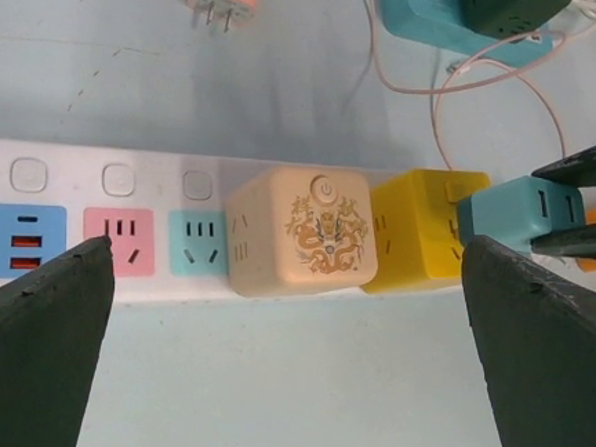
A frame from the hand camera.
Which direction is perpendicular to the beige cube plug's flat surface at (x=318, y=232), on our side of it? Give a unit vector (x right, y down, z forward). x=0.47, y=-0.20, z=-0.86
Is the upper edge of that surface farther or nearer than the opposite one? farther
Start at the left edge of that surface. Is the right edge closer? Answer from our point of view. nope
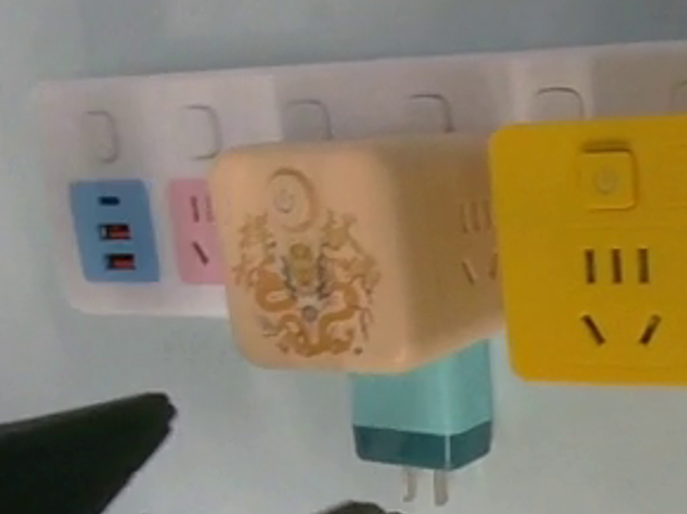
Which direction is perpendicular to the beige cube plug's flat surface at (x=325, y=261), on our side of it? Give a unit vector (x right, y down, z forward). x=-0.61, y=0.16, z=-0.78
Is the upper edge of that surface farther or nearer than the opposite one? nearer
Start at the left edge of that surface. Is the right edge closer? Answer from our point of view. yep
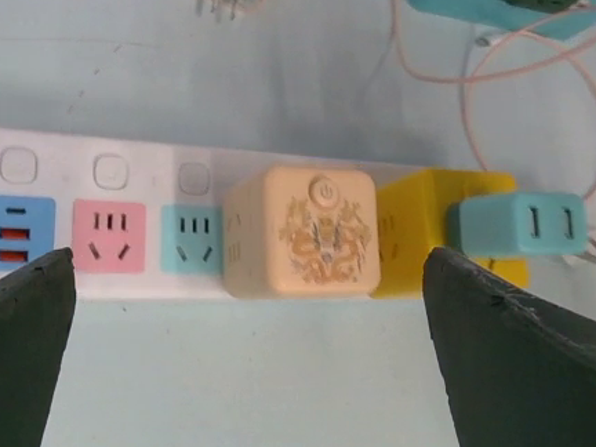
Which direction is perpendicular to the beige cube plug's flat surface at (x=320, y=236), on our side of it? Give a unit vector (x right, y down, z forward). x=0.42, y=-0.14, z=-0.90
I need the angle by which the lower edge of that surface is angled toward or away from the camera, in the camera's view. 8 degrees toward
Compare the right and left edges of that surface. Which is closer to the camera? left
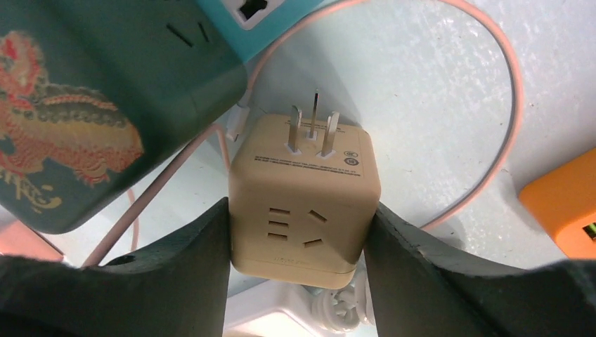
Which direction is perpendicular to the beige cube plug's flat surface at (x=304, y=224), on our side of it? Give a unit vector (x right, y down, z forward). x=-0.07, y=0.50, z=-0.86
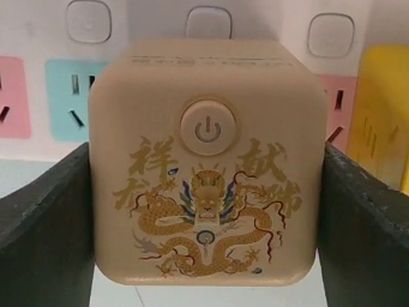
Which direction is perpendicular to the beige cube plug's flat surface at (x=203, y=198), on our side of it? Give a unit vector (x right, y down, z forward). x=0.04, y=0.34, z=-0.94
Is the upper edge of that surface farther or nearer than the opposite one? nearer
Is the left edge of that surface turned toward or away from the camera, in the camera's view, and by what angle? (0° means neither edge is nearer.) 2 degrees toward
